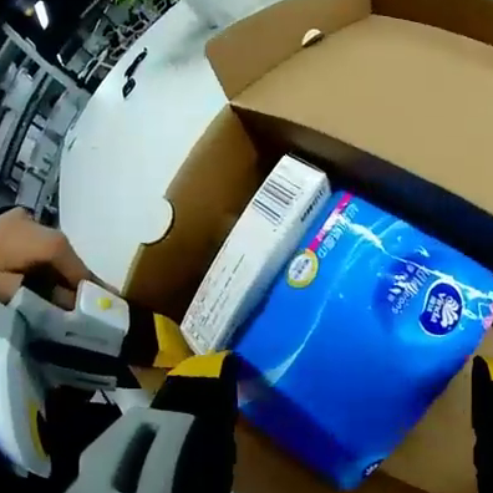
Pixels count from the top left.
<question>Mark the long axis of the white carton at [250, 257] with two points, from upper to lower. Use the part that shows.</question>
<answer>[316, 166] and [193, 352]</answer>
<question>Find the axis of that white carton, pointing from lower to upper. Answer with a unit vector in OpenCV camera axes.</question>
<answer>[0.55, -0.82, -0.16]</answer>
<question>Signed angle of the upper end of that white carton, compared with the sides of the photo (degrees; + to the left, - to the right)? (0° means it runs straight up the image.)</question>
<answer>-33</answer>
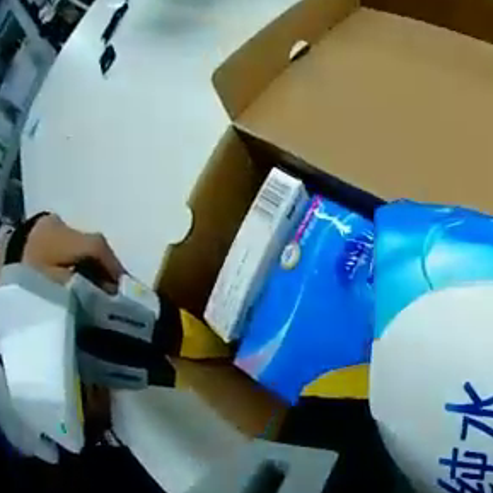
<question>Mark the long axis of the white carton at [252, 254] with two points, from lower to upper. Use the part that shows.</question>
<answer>[216, 334] and [295, 177]</answer>
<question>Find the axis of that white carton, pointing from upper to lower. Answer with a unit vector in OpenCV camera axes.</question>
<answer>[-0.50, 0.86, 0.13]</answer>
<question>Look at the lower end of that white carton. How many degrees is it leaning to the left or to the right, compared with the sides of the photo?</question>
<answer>27° to the left</answer>
